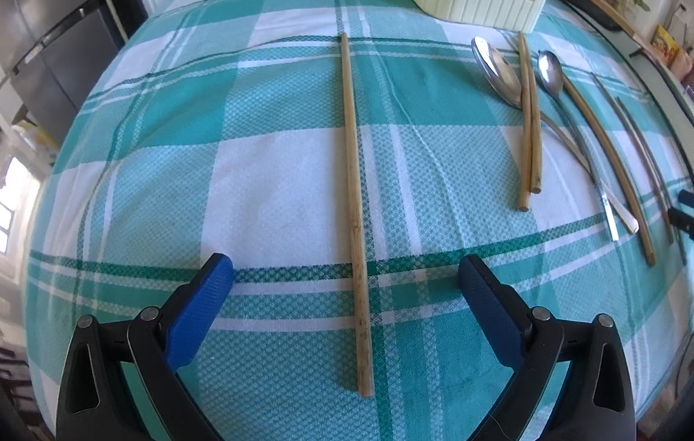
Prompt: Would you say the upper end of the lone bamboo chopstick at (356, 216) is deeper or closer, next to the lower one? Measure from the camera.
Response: Deeper

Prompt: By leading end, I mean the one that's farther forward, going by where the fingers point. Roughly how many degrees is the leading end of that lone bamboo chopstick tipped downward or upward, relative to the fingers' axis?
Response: Up by 44 degrees

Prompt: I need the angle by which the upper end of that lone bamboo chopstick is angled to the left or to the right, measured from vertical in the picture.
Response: Left by 4 degrees

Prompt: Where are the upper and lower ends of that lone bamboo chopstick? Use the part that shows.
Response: (343, 33) and (365, 397)

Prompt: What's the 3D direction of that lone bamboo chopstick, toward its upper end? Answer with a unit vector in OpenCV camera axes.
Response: x=-0.04, y=-0.93, z=0.38

